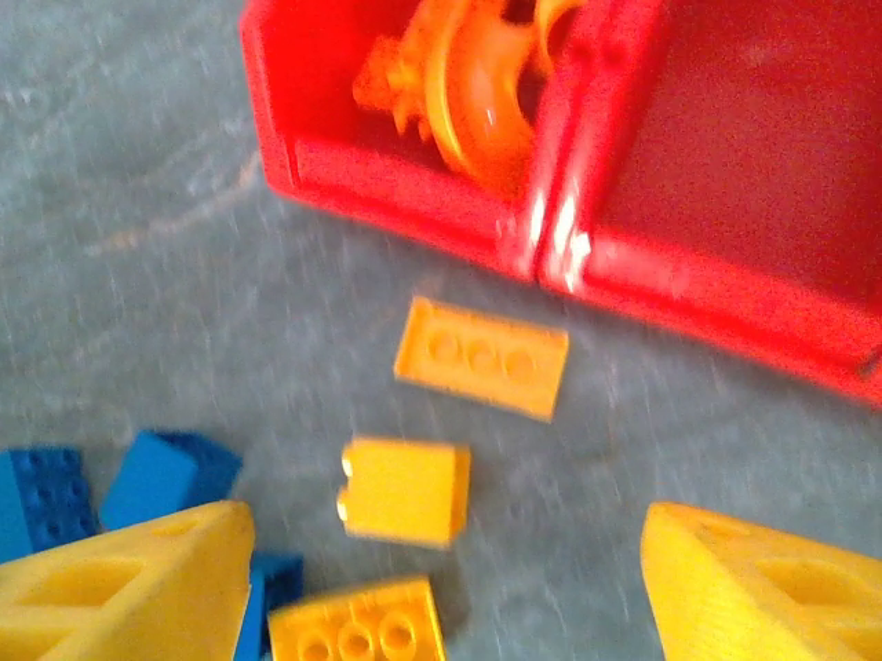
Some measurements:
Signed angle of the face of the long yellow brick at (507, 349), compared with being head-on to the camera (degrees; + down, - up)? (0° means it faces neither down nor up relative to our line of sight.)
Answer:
-6
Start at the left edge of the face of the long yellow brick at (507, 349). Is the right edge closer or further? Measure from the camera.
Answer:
closer
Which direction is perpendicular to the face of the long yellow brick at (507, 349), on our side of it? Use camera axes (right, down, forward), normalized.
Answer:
[-0.27, -0.13, -0.95]
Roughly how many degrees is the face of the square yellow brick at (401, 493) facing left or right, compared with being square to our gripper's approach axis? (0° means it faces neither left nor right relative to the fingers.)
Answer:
17 degrees left
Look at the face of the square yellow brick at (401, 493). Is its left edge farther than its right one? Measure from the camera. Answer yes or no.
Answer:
yes
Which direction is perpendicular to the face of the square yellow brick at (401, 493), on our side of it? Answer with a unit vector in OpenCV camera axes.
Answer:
[-0.25, -0.17, -0.95]
